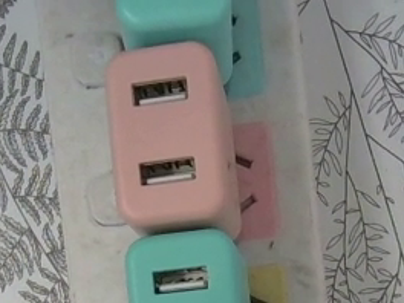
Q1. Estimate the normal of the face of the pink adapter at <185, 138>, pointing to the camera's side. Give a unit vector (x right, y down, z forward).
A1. (-0.16, -0.34, -0.93)

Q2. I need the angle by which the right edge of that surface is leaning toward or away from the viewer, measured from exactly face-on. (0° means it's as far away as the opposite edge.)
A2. 11 deg toward the viewer

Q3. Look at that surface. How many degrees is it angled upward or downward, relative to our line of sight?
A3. 21 deg upward

